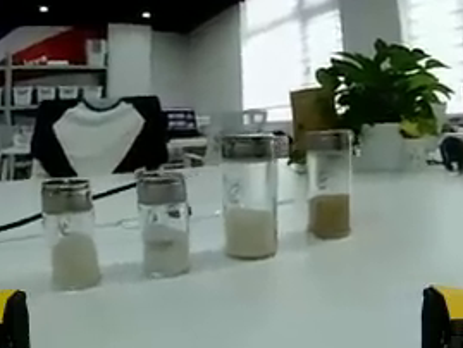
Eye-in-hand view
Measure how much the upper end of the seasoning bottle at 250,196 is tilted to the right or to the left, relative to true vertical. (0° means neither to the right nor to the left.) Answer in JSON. {"direction": "right", "degrees": 2}
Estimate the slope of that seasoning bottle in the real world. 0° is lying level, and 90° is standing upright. 87°
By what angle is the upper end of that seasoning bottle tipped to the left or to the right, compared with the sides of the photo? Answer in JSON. {"direction": "right", "degrees": 1}
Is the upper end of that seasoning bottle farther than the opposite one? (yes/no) no
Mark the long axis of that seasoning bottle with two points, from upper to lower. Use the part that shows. 251,134 and 249,257
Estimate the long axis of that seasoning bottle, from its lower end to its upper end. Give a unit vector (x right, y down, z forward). x=0.01, y=-0.99, z=-0.16
